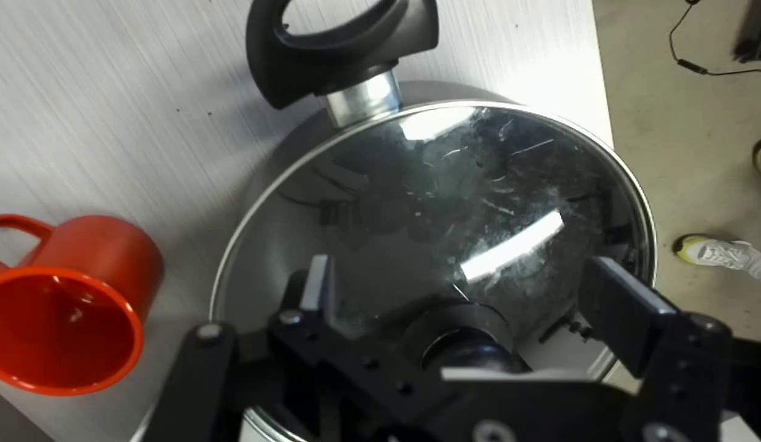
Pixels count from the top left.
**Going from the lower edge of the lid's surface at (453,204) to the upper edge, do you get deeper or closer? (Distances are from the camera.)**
closer

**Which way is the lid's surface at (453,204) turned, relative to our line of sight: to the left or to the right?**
to the right

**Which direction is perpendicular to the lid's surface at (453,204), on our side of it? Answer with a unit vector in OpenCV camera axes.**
(0.11, 0.40, -0.91)

